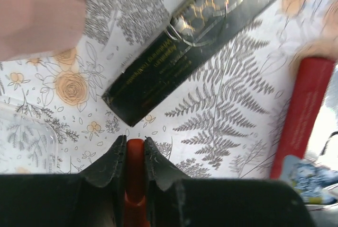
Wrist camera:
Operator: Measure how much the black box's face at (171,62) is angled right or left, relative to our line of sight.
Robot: 1° right
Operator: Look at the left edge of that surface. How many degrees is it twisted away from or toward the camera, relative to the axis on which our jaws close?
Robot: 8° away from the camera
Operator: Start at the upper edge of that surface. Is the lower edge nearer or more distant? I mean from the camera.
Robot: More distant
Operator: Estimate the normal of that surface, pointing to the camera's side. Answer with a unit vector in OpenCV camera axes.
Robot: [0.00, 0.38, -0.93]
